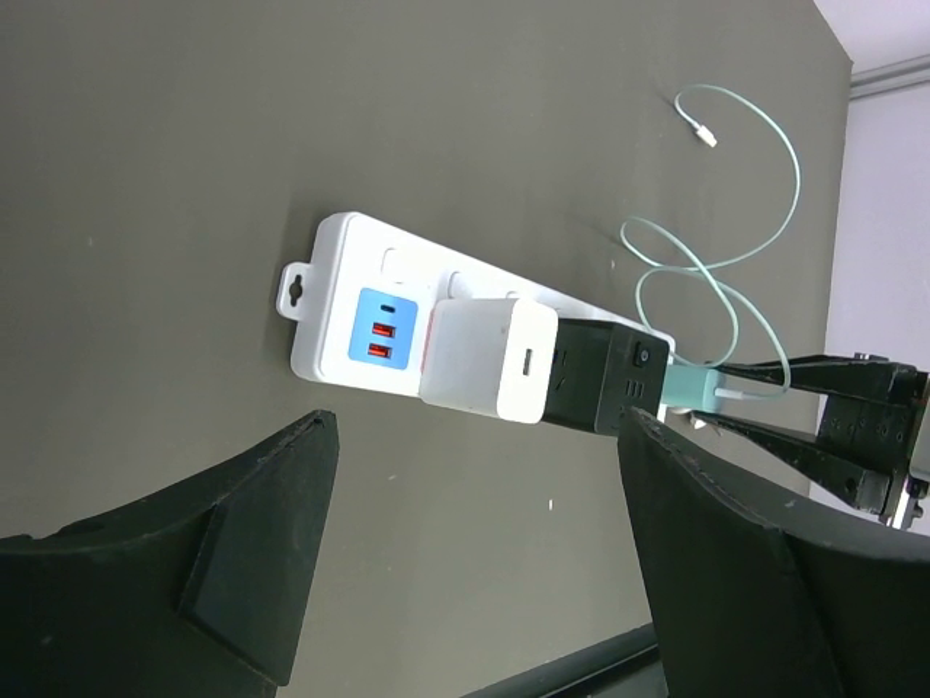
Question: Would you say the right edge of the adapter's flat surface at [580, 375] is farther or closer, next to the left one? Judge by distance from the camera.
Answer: Closer.

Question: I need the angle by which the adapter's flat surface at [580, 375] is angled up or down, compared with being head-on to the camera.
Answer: Up by 9 degrees.

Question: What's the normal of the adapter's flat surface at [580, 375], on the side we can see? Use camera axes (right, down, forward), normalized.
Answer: (-0.71, -0.16, -0.68)

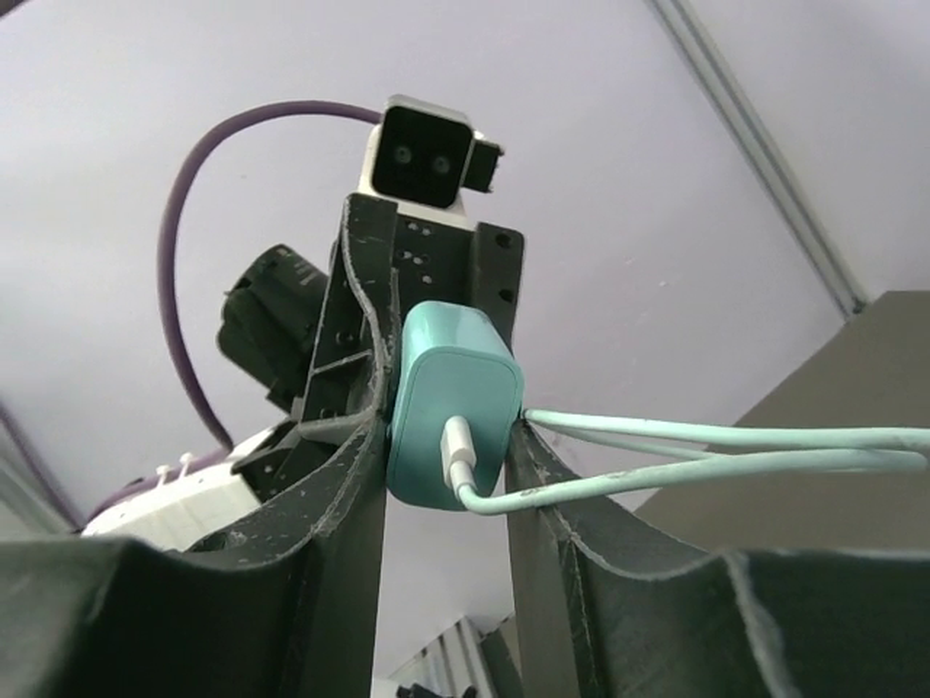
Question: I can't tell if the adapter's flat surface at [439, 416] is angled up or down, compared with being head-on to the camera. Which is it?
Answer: Down.

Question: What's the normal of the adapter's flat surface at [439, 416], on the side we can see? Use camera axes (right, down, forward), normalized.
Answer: (0.07, 0.28, -0.96)

